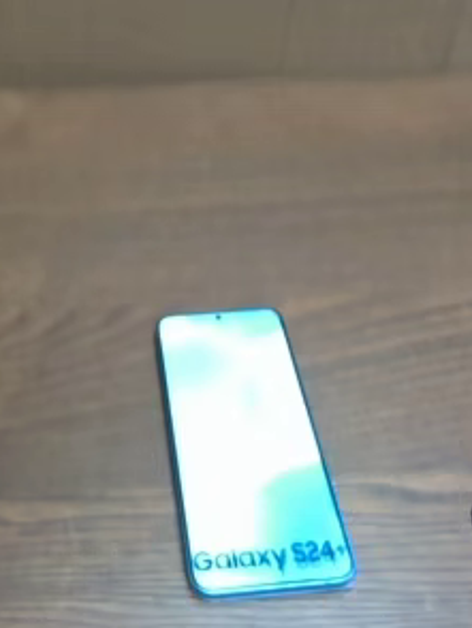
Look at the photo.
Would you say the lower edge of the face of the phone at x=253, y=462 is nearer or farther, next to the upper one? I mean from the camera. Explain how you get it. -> Normal (right, down, forward): x=0.08, y=-0.64, z=-0.77
Result: nearer
